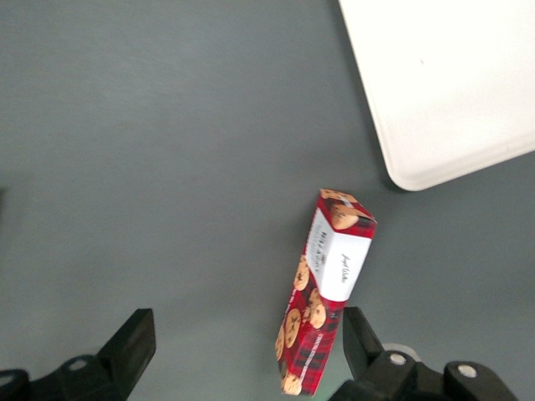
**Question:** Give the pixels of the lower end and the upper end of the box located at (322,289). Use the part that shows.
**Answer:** (285,393) and (354,196)

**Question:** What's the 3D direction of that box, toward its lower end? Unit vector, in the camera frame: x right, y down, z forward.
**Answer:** (-0.24, 0.93, 0.28)

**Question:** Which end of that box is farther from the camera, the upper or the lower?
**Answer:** Lower

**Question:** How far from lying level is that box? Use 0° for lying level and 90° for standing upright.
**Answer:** 2 degrees

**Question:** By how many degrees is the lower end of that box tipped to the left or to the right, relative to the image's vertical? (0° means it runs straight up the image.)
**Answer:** 19 degrees left

